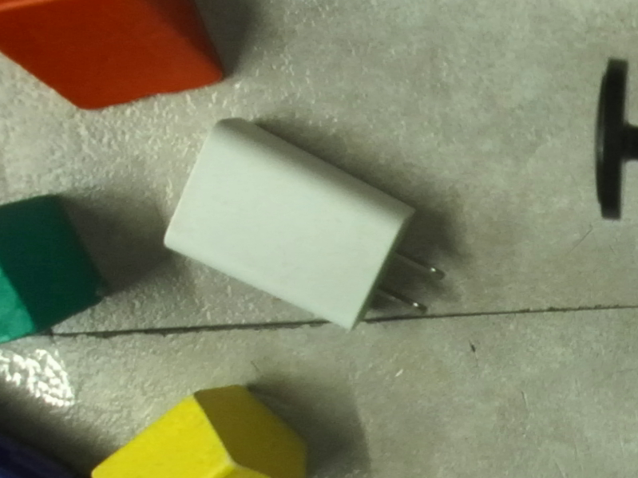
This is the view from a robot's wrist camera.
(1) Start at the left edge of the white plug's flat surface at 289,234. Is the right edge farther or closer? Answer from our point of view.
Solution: Closer
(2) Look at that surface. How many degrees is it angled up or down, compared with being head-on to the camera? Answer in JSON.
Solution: {"direction": "down", "degrees": 10}
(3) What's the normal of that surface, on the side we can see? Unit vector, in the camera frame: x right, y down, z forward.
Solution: (-0.25, 0.17, -0.95)
